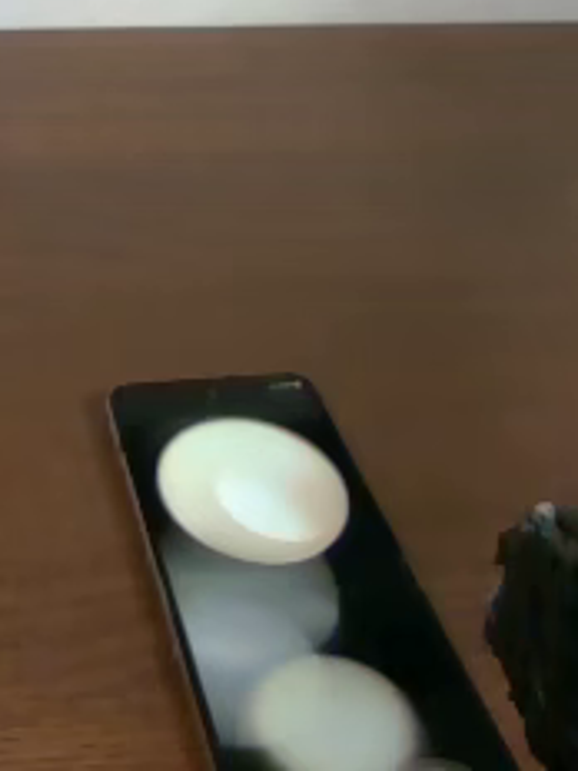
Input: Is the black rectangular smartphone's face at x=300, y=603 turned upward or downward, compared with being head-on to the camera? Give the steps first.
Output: Normal (right, down, forward): [0.20, -0.73, -0.65]
Result: upward
